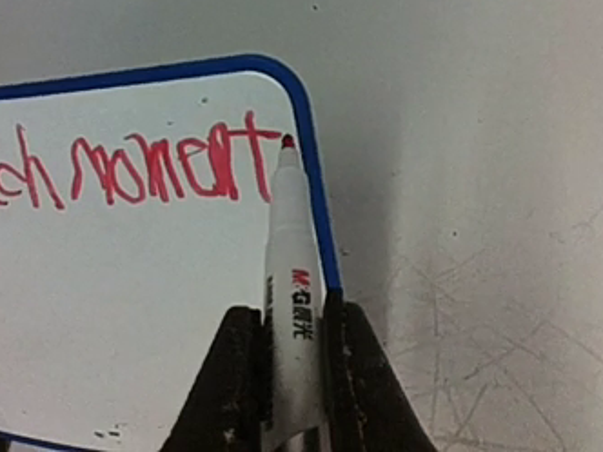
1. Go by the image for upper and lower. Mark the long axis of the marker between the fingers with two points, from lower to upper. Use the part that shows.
x=299, y=450 and x=287, y=135
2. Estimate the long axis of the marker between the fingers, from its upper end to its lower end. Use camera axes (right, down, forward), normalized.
[0.04, 0.58, -0.82]
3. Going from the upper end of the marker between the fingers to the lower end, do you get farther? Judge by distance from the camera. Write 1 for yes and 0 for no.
0
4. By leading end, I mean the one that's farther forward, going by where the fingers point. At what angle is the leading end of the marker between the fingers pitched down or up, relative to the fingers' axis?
down by 10 deg
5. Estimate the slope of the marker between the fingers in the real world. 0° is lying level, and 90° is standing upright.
23 deg
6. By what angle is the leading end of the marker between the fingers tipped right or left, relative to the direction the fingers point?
left by 1 deg
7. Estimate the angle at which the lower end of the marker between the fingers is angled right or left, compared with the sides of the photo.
right by 2 deg
